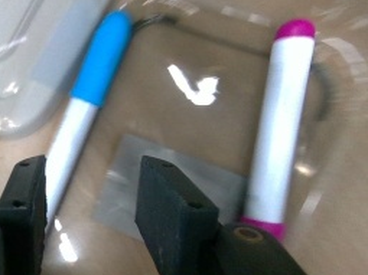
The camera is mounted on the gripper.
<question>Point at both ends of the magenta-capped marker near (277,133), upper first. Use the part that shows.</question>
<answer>(296,19) and (260,236)</answer>
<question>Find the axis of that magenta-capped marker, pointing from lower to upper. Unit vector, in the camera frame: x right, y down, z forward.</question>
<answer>(0.13, -0.98, 0.13)</answer>
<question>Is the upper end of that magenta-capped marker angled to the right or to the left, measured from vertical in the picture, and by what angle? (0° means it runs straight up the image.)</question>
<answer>right by 9°</answer>
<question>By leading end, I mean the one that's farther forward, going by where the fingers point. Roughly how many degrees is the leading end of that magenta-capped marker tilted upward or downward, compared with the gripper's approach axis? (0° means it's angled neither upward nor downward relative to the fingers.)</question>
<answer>up by 73°</answer>
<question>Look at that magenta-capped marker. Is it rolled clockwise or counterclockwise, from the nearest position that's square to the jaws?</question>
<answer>CW</answer>
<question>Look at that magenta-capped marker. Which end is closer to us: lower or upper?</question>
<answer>lower</answer>
